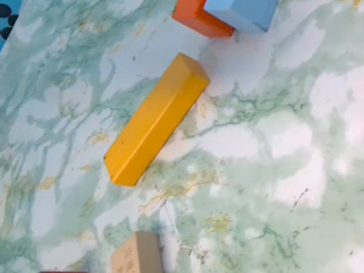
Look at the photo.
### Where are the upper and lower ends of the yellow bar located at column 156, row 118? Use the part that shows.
column 196, row 61 and column 112, row 181

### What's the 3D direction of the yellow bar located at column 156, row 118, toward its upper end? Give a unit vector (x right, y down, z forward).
(0.50, -0.78, -0.38)

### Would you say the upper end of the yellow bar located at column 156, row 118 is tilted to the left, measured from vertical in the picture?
nope

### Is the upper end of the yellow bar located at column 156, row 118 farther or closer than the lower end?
closer

